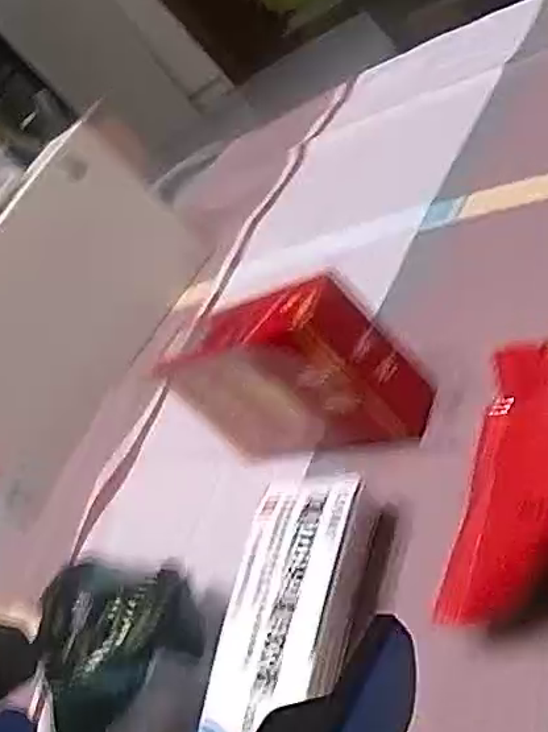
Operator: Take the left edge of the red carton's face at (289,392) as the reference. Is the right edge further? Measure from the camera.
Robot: no
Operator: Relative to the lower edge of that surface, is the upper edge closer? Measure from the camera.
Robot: yes
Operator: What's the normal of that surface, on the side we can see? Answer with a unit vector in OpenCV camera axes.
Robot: [-0.42, 0.76, -0.49]
